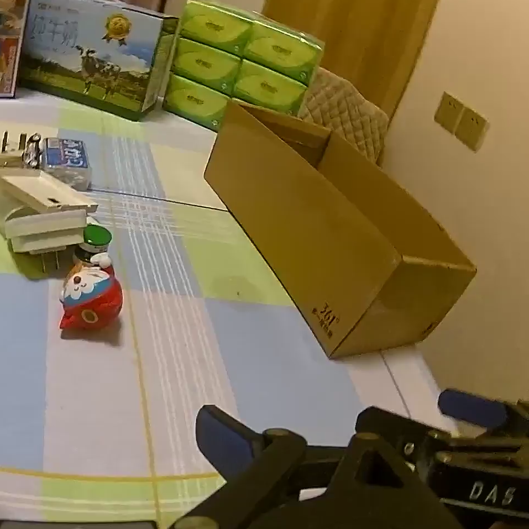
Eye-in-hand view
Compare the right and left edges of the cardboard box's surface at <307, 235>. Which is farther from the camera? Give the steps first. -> Normal (right, down, forward): (-0.78, 0.01, -0.62)
Result: The left edge
